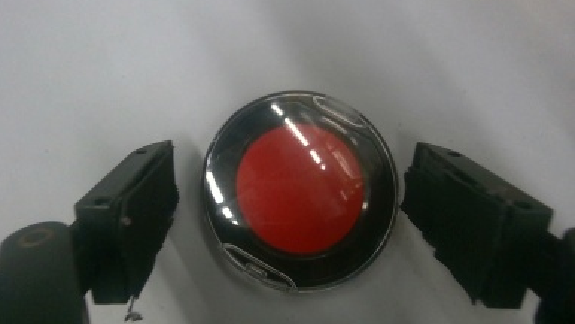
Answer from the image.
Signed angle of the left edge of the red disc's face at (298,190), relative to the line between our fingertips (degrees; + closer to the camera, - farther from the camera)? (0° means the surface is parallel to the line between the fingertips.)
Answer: 1
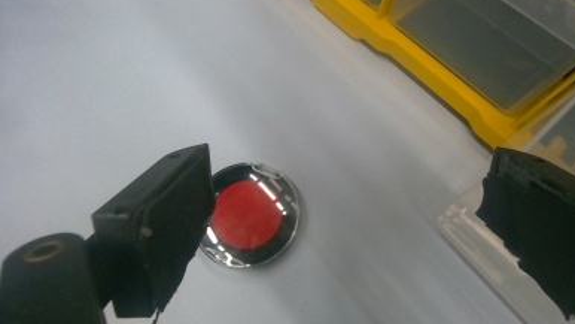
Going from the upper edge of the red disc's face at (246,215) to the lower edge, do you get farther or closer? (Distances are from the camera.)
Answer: Closer.
